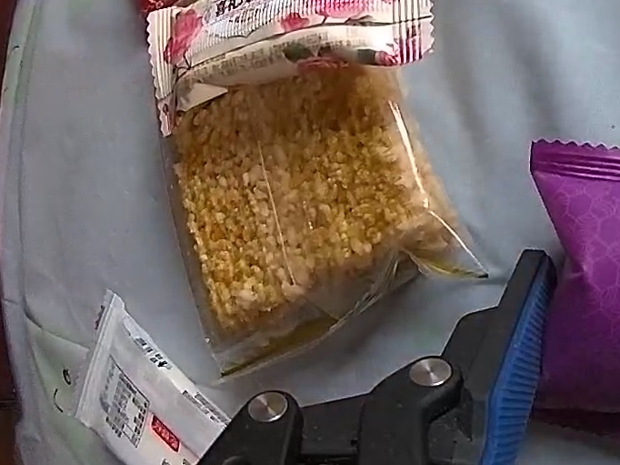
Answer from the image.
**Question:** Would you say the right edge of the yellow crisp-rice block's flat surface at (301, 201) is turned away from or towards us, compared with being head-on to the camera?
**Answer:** Towards

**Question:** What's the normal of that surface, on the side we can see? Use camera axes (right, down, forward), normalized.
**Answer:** x=-0.57, y=-0.06, z=-0.82

